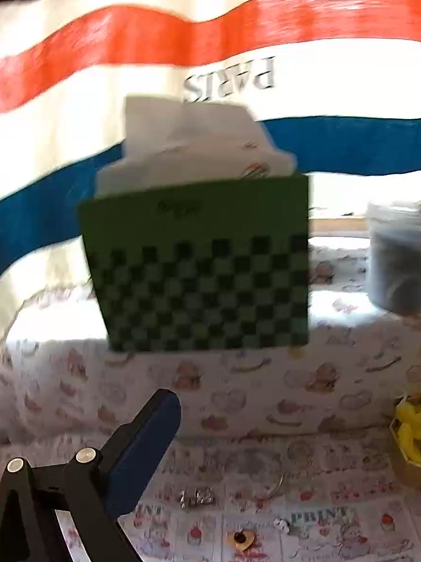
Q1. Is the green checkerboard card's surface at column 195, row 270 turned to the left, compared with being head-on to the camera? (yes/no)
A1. yes

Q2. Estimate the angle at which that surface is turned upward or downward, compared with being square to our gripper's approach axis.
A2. downward by 14 degrees

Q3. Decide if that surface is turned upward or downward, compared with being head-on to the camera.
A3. downward

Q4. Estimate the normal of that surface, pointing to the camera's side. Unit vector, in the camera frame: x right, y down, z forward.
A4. [-0.14, 0.41, -0.90]

